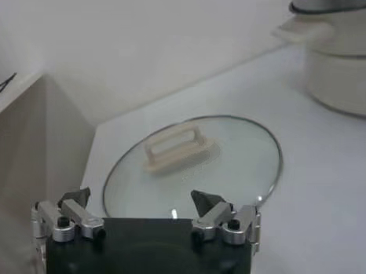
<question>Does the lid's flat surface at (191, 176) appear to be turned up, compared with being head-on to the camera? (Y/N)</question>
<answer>Y</answer>
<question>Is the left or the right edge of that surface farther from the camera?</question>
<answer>left</answer>
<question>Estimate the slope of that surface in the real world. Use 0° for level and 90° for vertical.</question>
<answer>0 degrees</answer>
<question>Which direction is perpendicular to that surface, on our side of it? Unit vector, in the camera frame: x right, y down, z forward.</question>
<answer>(-0.31, -0.79, -0.53)</answer>
